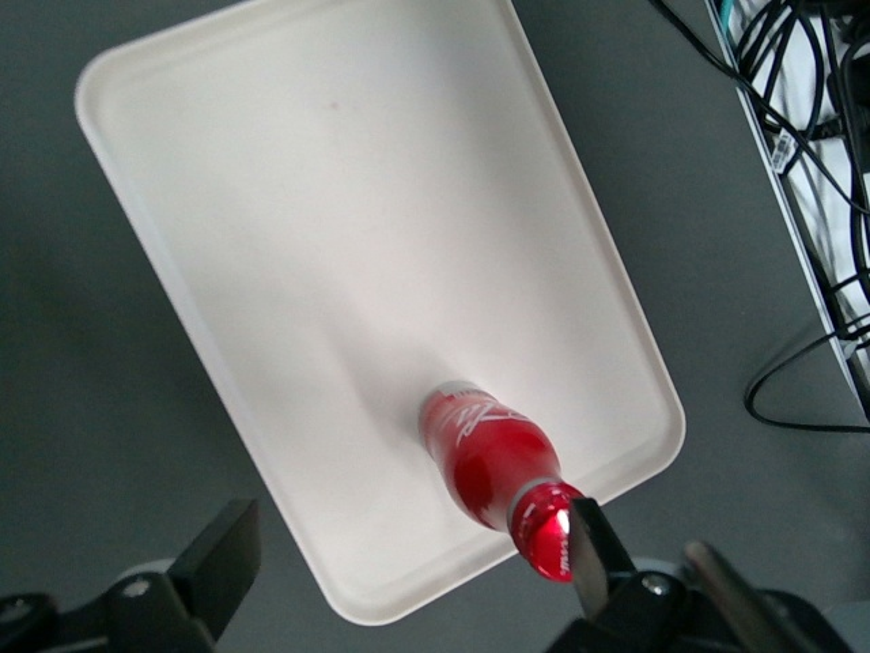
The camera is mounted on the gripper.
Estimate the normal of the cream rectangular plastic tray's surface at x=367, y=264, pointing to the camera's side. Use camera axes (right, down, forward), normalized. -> (0.15, 0.03, -0.99)
